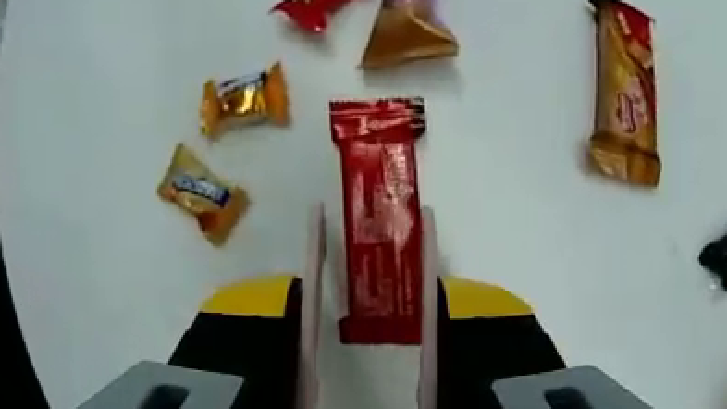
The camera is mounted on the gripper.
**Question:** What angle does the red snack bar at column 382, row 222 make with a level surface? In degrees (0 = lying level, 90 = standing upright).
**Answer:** 2°.

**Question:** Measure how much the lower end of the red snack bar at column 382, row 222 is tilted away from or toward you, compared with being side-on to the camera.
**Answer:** Toward me by 3°.

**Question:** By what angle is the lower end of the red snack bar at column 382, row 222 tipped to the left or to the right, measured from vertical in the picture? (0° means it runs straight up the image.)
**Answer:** To the right by 2°.

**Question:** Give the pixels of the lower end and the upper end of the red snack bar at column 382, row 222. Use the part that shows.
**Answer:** column 386, row 345 and column 377, row 99

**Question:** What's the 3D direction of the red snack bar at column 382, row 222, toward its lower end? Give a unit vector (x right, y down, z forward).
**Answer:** x=0.03, y=0.99, z=-0.10

